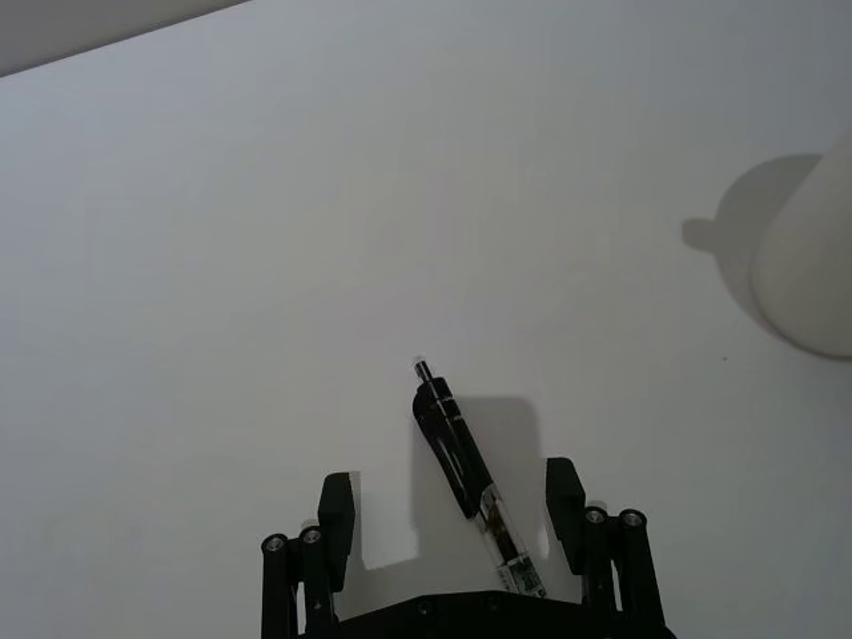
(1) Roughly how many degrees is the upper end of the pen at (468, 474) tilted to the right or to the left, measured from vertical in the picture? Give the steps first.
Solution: Ends: upper (413, 360); lower (531, 604)
Result: To the left by 26 degrees.
